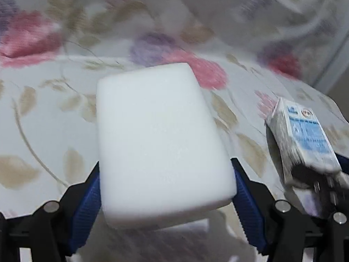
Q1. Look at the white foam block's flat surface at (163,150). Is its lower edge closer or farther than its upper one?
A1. Closer

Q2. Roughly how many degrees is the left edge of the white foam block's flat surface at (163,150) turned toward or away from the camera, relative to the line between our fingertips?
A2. Toward by 1°

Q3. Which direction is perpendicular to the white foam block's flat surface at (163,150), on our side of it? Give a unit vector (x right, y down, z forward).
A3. x=0.05, y=-0.56, z=-0.83

